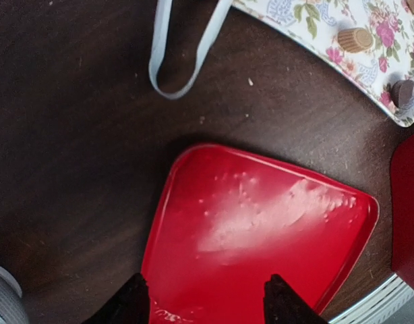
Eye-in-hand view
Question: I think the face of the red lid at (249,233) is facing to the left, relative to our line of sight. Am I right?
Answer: no

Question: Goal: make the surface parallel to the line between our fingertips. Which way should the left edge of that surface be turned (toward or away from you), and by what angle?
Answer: turn it 6 deg away from me

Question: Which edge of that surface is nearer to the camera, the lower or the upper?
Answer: upper

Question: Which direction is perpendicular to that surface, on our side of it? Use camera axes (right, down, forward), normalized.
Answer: (0.10, 0.22, -0.97)

